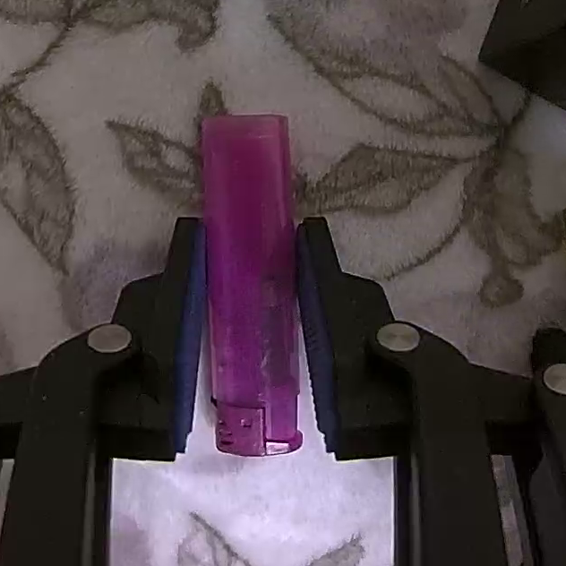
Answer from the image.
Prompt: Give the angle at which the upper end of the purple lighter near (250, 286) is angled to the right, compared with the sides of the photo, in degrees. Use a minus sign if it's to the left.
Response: -3

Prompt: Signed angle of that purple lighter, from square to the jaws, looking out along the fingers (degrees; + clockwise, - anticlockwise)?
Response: -3

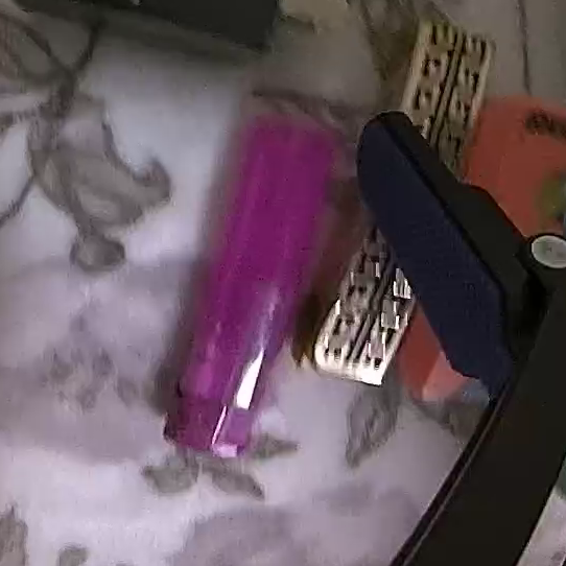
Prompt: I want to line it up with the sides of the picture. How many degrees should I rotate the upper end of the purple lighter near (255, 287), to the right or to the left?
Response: turn it 17° left

